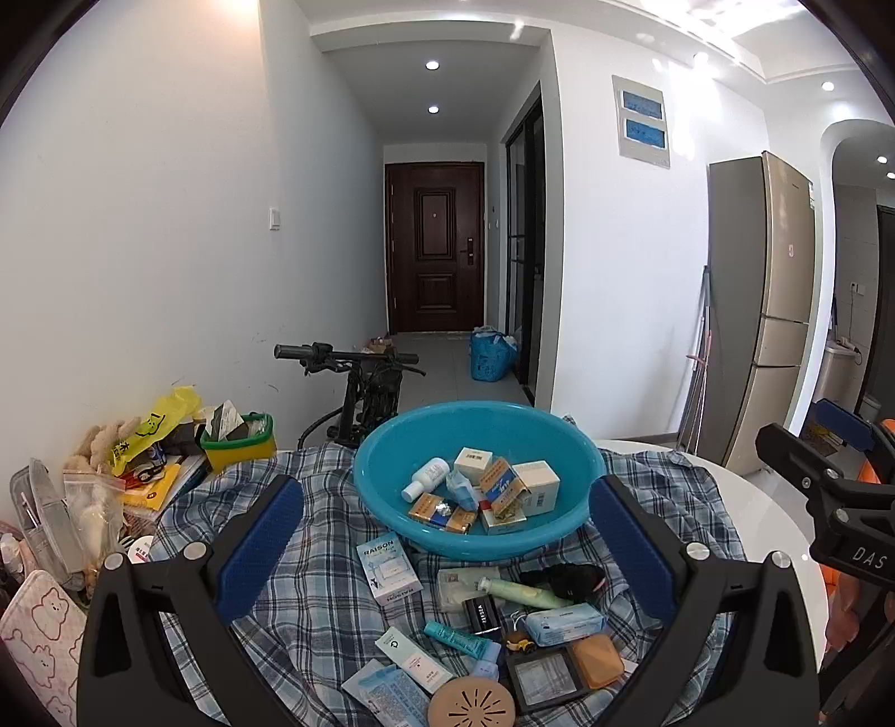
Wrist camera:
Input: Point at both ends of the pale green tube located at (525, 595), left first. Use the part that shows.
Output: (478, 582) and (573, 606)
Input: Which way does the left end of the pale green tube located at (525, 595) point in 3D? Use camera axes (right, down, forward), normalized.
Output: (-0.94, -0.29, 0.18)
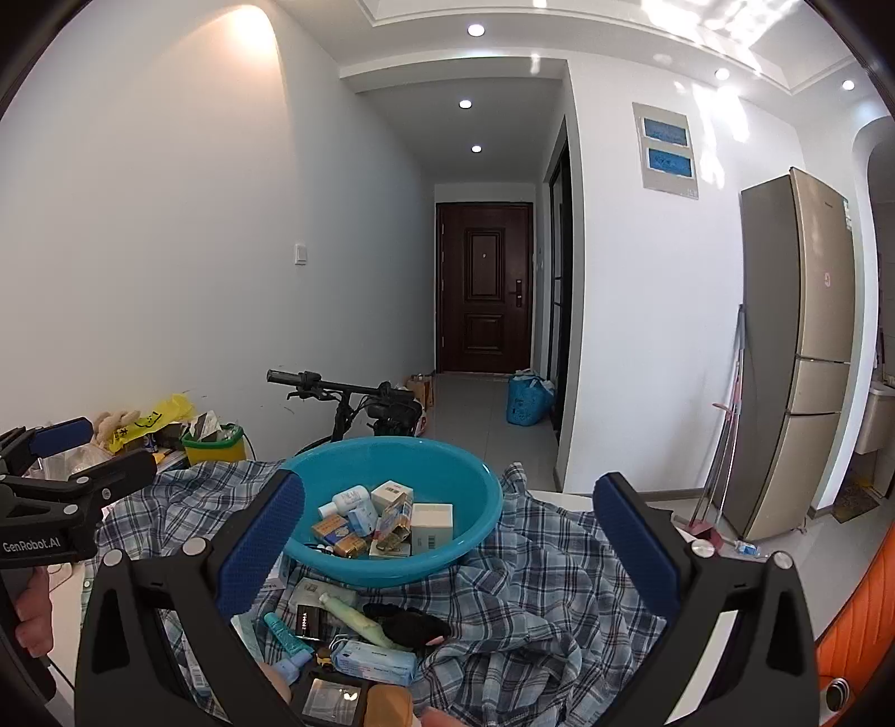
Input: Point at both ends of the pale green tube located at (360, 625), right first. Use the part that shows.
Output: (402, 652) and (320, 594)
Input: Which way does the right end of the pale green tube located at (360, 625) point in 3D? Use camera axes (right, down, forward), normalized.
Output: (0.85, 0.34, -0.39)
